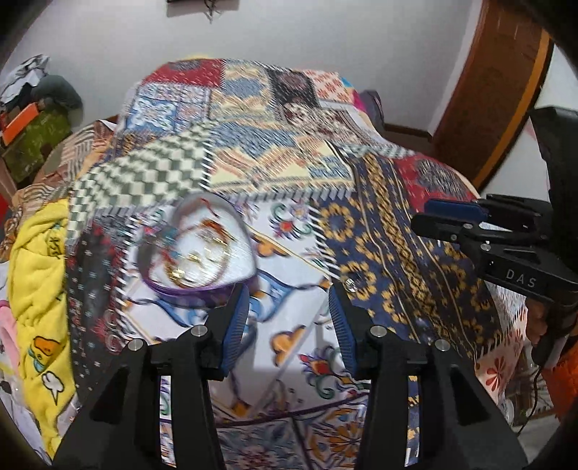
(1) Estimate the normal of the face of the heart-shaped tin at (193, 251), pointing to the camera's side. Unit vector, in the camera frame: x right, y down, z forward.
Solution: (0.23, -0.52, -0.82)
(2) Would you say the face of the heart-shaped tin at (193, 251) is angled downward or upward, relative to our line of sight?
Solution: Upward.
